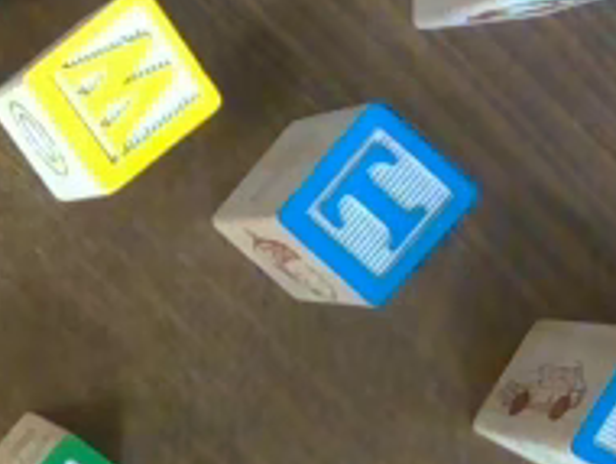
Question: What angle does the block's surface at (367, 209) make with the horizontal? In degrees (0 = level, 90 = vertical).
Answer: 1 degree

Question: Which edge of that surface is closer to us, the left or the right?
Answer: Left

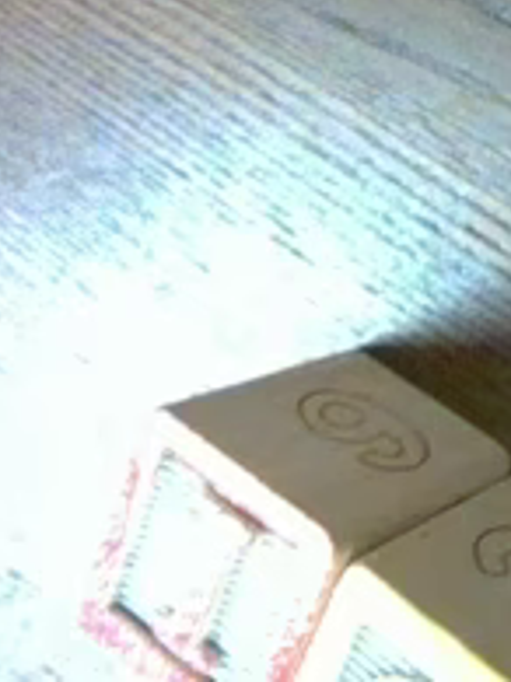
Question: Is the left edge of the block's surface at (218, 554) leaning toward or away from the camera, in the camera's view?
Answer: Away

